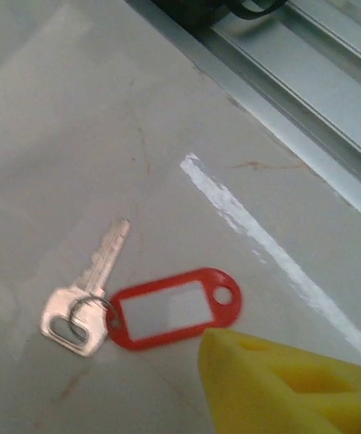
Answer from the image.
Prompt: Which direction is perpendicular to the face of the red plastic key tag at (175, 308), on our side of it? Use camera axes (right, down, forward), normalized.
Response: [0.10, -0.24, -0.97]

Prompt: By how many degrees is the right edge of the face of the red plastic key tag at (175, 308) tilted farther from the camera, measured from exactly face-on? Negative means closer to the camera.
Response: 5

